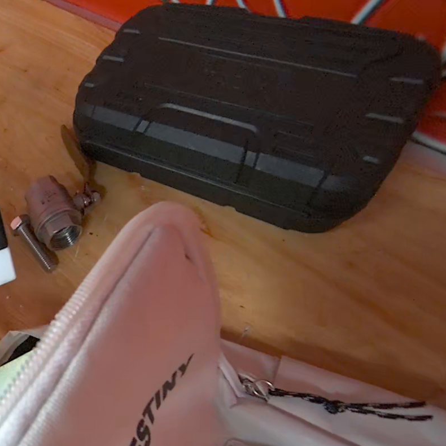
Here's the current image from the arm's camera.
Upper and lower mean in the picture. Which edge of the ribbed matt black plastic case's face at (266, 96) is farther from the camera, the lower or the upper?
the upper edge
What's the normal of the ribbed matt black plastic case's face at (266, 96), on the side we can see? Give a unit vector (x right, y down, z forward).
(0.18, -0.52, -0.84)
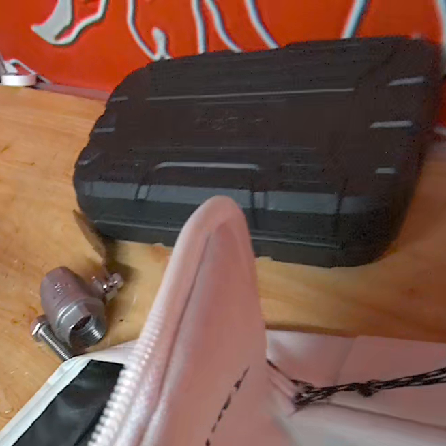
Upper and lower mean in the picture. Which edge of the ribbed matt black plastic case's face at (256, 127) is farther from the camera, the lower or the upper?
the upper edge
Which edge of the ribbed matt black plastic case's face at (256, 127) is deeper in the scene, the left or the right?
the left edge
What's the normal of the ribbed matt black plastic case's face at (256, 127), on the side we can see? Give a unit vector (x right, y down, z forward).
(-0.17, -0.63, -0.76)
